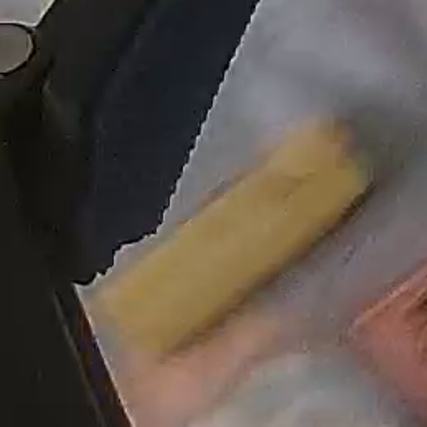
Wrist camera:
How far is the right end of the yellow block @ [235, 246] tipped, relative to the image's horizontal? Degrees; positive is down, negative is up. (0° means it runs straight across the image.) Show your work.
Ends: right [361, 142]; left [108, 343]
Result: -38
